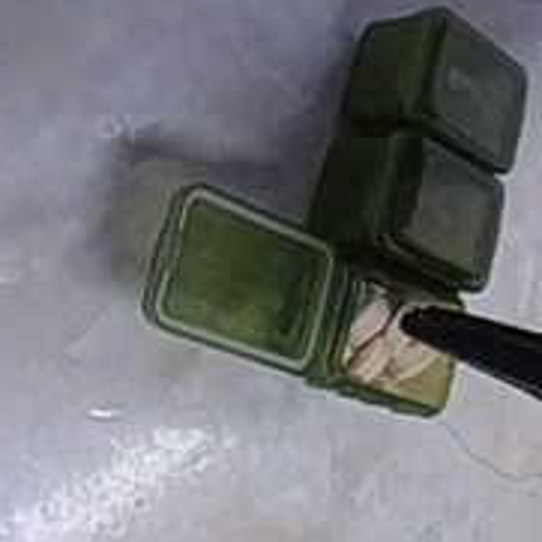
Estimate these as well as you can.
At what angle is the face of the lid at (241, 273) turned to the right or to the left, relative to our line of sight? 36° right
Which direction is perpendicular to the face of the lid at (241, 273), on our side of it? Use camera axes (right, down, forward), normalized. x=0.61, y=0.09, z=-0.79
